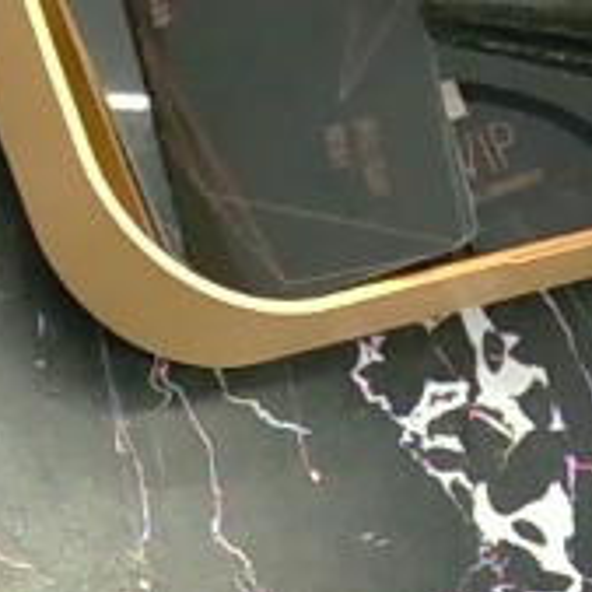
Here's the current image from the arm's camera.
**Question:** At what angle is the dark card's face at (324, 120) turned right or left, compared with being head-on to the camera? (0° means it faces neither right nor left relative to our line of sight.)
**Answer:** right by 4°

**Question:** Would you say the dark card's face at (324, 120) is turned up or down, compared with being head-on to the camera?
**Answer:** up

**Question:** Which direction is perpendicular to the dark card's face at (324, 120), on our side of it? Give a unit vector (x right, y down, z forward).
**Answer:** (0.04, -0.30, -0.95)

